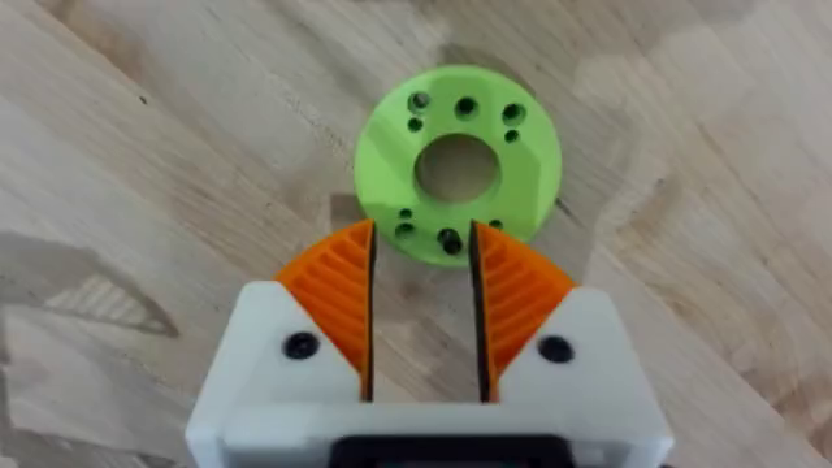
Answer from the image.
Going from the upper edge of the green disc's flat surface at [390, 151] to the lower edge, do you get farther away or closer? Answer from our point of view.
farther away
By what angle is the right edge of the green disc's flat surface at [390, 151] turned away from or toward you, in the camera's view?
toward by 6°
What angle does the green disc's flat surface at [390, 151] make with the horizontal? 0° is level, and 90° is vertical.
1°
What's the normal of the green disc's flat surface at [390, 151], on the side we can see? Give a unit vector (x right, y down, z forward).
[-0.05, 0.37, -0.93]
